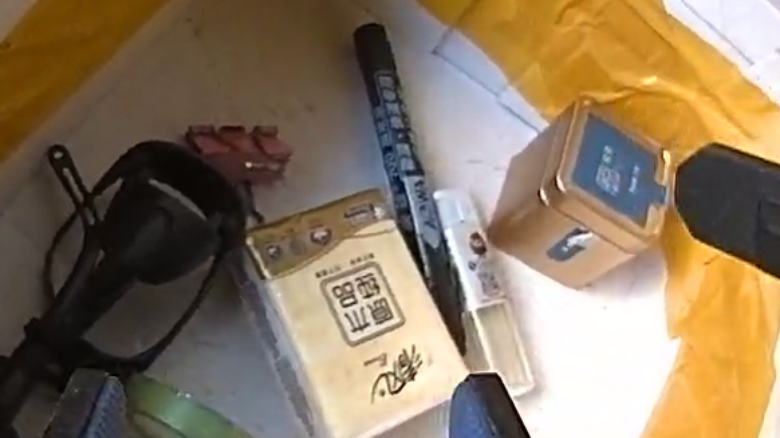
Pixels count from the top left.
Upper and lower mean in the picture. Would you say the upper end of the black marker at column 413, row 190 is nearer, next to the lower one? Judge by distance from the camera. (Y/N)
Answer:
N
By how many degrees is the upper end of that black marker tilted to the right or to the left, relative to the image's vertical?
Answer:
left by 17°
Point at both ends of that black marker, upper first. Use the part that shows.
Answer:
column 361, row 25 and column 461, row 356
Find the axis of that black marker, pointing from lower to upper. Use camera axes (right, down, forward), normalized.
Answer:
[-0.27, -0.93, 0.26]
